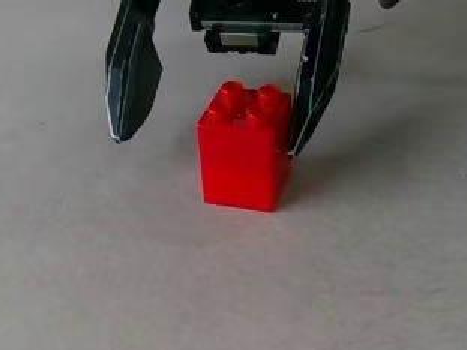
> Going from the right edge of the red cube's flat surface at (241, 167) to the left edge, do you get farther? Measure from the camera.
Yes.
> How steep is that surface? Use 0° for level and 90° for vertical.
87°.
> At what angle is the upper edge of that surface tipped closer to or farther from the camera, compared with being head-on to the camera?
Closer to the camera by 37°.
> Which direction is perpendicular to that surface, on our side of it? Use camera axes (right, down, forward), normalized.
x=-0.26, y=0.60, z=-0.76
